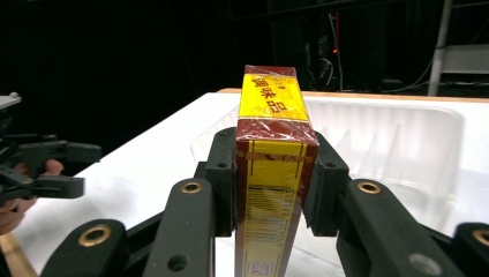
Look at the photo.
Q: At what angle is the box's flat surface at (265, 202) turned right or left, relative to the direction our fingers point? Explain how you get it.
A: Normal (right, down, forward): (-0.02, 0.53, -0.85)
Fingers: (-0.01, -0.31, 0.95)
Result: 2° left
